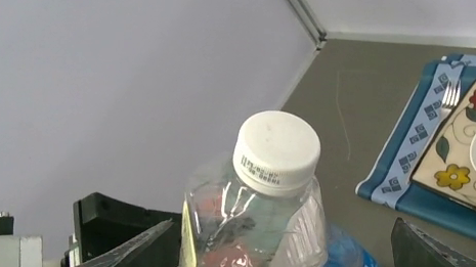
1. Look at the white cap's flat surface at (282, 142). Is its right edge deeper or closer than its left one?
deeper
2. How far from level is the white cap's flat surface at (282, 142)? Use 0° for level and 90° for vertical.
47 deg
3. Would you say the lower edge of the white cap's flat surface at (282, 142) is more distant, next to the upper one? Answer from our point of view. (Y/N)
N
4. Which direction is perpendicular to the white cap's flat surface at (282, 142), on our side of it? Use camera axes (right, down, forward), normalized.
x=0.17, y=-0.68, z=-0.72
